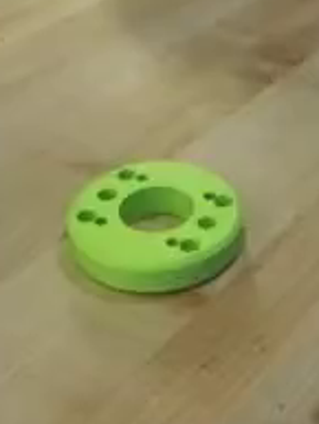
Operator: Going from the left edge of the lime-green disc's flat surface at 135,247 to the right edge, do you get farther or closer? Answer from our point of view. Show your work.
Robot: Normal (right, down, forward): x=-0.08, y=-0.77, z=-0.64
Result: closer
